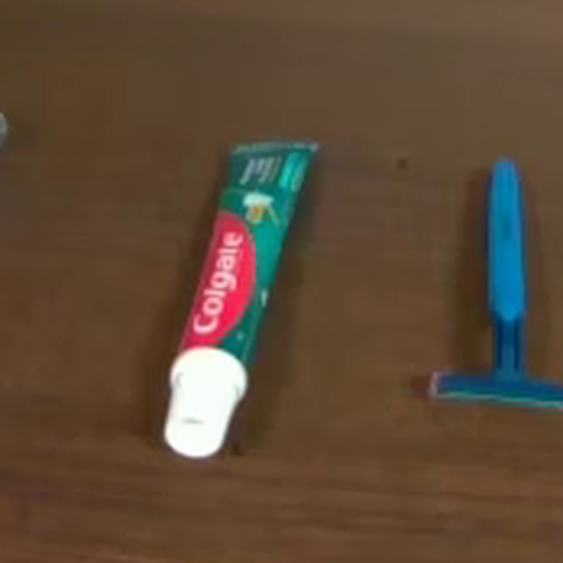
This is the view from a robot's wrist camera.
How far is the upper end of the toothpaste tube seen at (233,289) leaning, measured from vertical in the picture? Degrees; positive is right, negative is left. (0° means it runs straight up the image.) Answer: 16
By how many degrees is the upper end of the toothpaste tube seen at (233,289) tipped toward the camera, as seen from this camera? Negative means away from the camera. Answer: -49
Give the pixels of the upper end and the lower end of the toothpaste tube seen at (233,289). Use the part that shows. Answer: (278,134) and (185,455)
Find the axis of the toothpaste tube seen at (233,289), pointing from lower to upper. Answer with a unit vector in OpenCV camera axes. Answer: [0.15, -0.64, 0.75]
